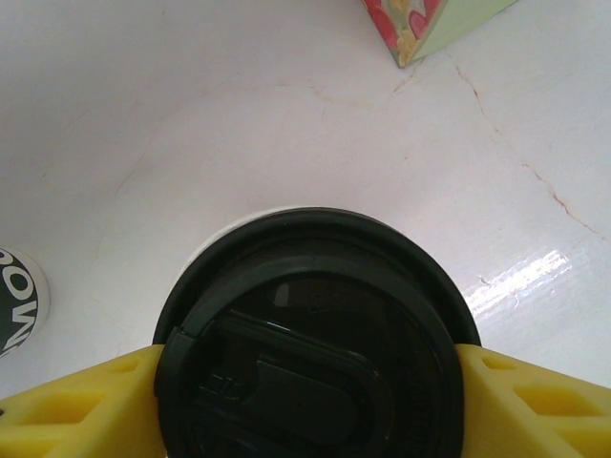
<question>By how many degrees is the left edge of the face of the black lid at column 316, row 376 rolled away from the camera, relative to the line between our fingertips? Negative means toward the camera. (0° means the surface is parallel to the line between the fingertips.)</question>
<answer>1</answer>
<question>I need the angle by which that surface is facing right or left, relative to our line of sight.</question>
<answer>left by 1 deg</answer>
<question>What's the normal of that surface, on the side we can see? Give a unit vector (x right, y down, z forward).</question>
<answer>x=-0.04, y=0.05, z=-1.00</answer>
